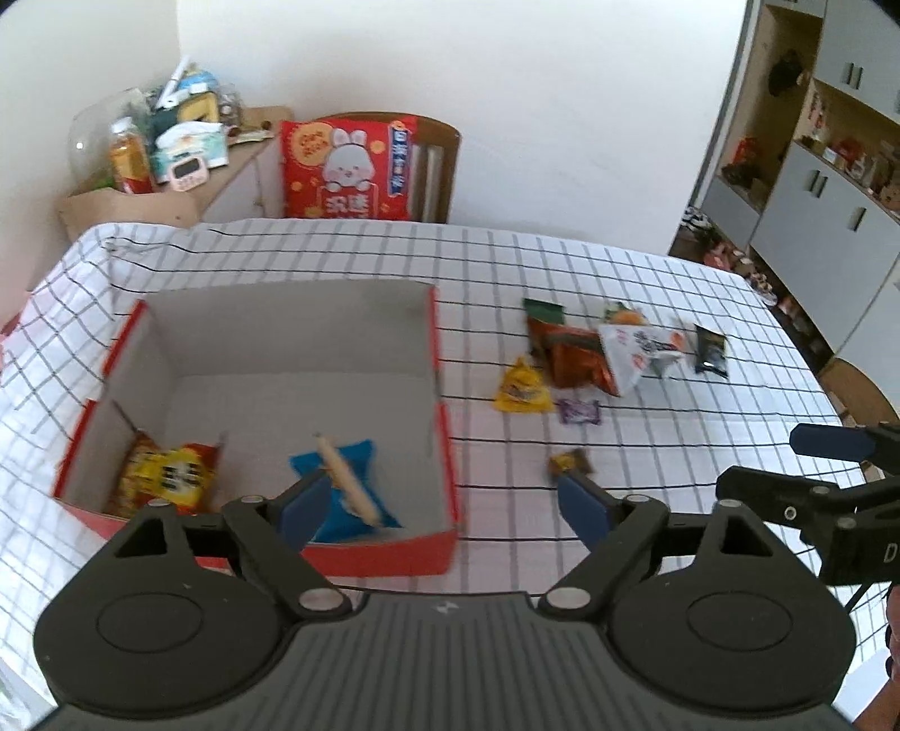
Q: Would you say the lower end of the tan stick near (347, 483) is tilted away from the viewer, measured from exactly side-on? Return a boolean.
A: false
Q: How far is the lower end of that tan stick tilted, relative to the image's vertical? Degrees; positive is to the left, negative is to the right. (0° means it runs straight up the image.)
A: -33
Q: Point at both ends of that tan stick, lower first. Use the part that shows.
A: (377, 528) and (317, 436)
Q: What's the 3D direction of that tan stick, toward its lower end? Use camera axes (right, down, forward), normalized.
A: (0.60, 0.67, -0.44)
